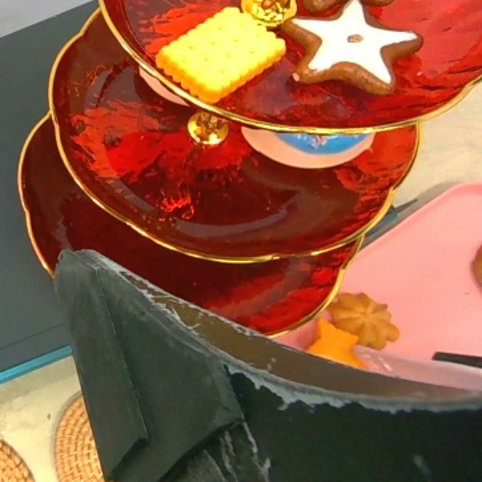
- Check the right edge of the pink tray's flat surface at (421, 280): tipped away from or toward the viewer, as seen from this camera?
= Away.
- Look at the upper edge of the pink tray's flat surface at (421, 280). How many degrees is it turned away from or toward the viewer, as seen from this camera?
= Away by 19 degrees.
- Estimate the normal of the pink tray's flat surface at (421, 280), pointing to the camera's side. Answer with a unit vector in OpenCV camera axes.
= (0.27, -0.33, -0.91)
